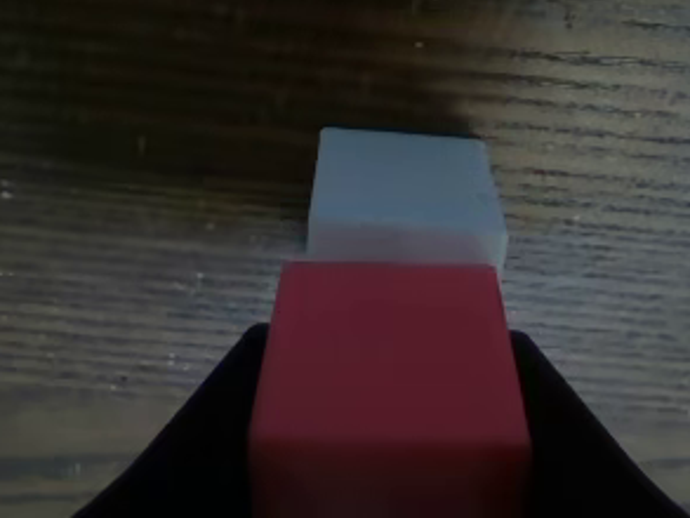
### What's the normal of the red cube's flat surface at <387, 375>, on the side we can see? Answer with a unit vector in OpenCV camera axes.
[0.02, -0.77, -0.64]

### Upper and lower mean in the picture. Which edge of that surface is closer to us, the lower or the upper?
Lower.

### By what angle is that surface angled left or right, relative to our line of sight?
4° right.

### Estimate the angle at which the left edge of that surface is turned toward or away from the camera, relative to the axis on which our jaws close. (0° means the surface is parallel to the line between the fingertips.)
1° toward.

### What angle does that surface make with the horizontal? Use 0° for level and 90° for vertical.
86°.

